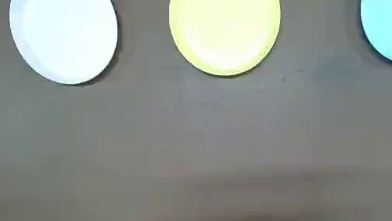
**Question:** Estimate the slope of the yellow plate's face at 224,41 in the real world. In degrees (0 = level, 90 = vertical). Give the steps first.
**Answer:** Normal (right, down, forward): (-0.17, -0.05, -0.98)
Up: (-0.17, -0.01, -0.99)
Result: 2°

